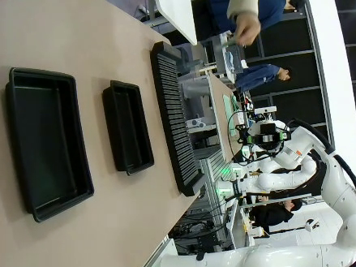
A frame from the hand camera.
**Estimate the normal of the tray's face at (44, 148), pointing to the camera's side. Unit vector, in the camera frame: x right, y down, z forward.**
[0.93, -0.19, -0.31]

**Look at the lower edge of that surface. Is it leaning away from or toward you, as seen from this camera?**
toward

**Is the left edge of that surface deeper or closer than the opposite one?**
closer

